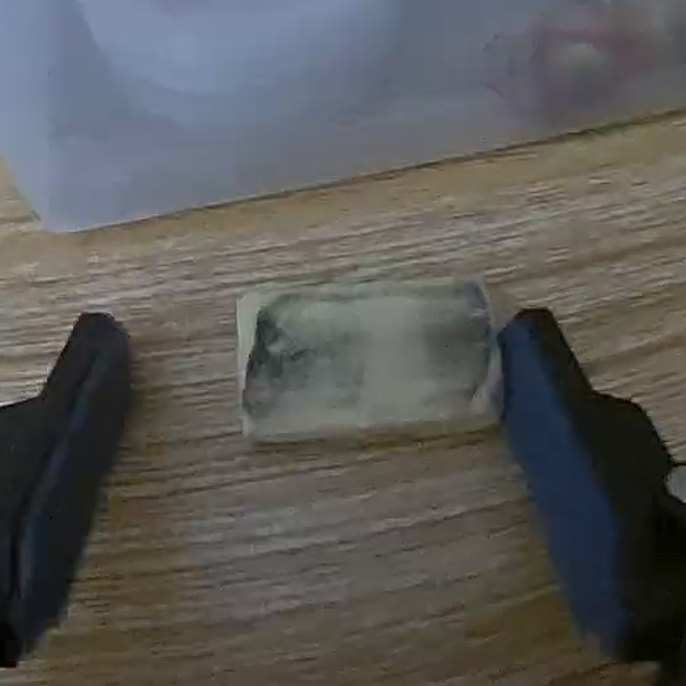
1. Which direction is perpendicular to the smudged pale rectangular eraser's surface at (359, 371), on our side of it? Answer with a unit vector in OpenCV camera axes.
[0.02, -0.23, -0.97]
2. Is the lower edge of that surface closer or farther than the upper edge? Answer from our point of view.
closer
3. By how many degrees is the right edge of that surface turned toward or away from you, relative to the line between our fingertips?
toward by 1 degree
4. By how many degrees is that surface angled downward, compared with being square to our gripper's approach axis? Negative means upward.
-44
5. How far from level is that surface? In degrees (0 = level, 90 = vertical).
9 degrees
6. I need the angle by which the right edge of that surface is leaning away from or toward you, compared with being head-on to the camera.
away by 2 degrees
